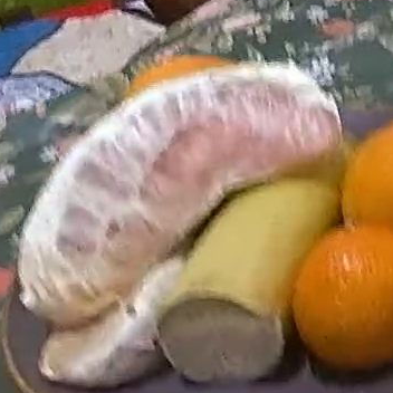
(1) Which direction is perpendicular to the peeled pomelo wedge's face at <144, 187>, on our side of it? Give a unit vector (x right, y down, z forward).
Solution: x=-0.02, y=-0.35, z=-0.94
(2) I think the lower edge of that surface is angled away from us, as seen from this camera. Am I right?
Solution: Nope
